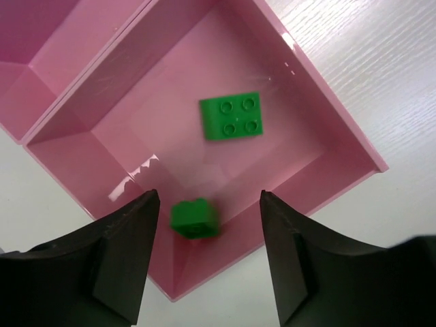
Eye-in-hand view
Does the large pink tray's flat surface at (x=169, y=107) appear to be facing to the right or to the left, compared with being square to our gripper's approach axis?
left

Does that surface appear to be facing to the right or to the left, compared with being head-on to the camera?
left

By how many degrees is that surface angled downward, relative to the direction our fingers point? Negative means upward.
-34

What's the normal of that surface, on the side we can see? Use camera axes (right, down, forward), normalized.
x=-0.15, y=0.27, z=-0.95

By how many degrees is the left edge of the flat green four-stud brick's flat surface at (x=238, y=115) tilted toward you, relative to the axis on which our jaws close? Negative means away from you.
-8

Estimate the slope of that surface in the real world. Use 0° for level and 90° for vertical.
5°

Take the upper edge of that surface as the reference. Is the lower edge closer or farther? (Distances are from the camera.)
farther

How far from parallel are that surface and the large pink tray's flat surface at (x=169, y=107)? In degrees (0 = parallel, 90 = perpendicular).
5°

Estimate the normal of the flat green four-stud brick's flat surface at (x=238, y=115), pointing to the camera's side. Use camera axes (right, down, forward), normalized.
x=-0.15, y=0.36, z=-0.92

